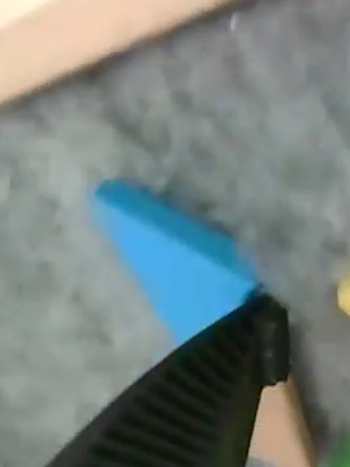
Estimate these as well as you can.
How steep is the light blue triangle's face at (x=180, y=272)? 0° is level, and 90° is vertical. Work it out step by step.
Normal (right, down, forward): (-0.44, 0.57, -0.70)
Up: (-0.44, 0.56, -0.70)
Result: 0 degrees
